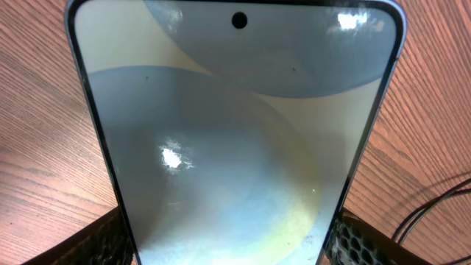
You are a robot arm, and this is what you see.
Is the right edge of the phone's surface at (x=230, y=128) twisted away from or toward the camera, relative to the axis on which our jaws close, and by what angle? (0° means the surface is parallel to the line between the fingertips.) Away by 2°.
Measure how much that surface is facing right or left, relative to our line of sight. 0°.
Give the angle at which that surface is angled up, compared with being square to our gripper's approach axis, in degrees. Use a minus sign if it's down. -2
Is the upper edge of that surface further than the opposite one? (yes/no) No.
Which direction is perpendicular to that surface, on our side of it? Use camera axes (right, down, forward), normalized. [0.02, 0.46, -0.89]
